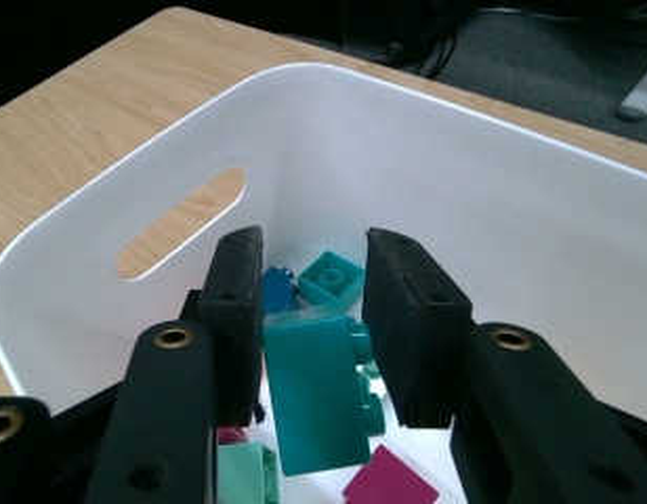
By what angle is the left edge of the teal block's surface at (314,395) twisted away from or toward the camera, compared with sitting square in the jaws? Away by 2°.
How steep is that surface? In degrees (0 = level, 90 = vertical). 38°.
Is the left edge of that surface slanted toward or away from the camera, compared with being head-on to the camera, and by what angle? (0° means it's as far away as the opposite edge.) Toward by 3°.
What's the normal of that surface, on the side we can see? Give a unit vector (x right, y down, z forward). [0.08, -0.02, -1.00]
